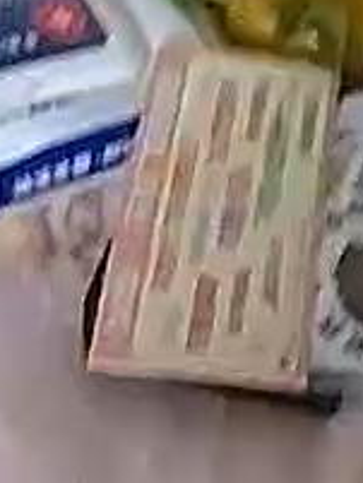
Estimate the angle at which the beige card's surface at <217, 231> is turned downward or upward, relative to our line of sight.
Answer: 39° up
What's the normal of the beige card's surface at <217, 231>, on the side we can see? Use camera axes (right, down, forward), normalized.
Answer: (0.00, -0.63, -0.78)
